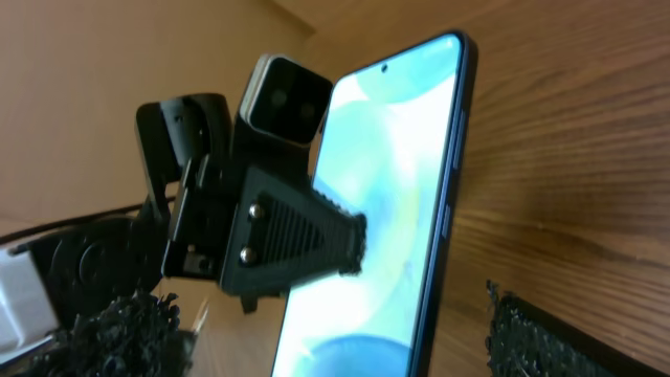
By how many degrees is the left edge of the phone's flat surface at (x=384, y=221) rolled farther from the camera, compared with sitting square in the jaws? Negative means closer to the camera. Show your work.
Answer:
Normal (right, down, forward): (-0.79, -0.21, -0.57)
Line between the fingertips: (1.00, 0.01, 0.00)
Result: 53
